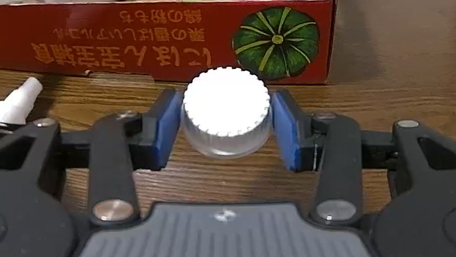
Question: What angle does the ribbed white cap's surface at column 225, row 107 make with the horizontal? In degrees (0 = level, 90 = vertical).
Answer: 10 degrees

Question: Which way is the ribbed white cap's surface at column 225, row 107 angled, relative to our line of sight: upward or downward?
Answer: up

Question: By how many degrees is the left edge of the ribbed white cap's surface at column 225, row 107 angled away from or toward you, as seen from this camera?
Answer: toward by 2 degrees

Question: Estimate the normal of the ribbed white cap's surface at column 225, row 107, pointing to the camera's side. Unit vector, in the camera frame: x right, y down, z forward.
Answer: (0.03, -0.60, -0.80)

